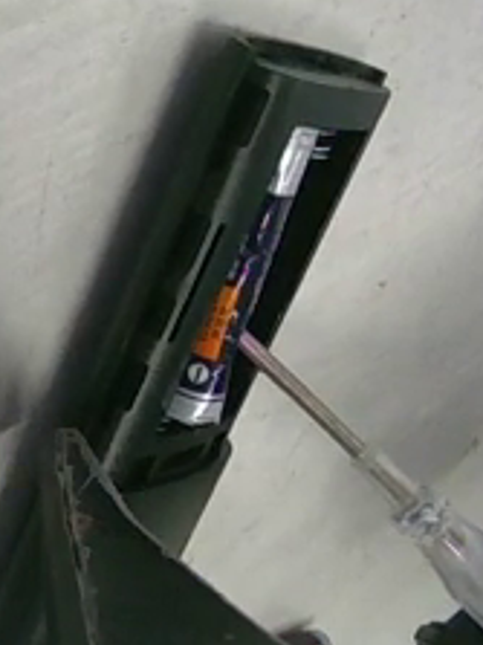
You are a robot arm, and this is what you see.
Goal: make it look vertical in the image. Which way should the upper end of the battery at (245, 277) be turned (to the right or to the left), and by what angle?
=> Turn it 23° left
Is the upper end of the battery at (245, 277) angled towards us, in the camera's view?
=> Yes
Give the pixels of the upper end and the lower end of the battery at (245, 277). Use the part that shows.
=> (310, 127) and (182, 423)
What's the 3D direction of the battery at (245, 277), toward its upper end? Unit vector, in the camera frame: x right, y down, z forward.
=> x=0.38, y=-0.89, z=-0.24
